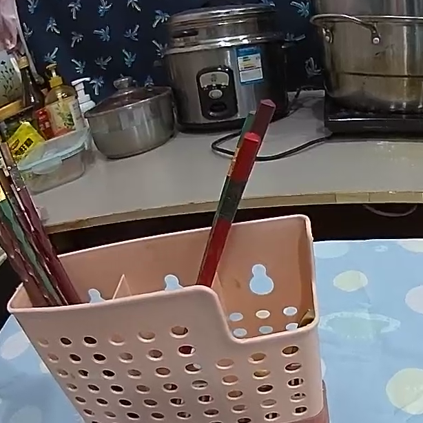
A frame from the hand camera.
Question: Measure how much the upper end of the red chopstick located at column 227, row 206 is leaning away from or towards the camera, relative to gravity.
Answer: towards by 12 deg

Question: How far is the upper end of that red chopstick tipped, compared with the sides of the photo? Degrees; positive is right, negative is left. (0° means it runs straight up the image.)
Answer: 18

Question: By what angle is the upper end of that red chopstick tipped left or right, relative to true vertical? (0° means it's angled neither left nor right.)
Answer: right by 25 deg

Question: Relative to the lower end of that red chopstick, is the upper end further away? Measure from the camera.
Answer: no

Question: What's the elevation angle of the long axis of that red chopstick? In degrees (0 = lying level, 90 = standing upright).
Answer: 63 deg

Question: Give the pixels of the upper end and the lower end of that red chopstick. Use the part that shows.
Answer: column 255, row 127 and column 202, row 285

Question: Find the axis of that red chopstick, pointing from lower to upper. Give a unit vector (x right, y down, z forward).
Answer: (0.23, -0.81, -0.55)

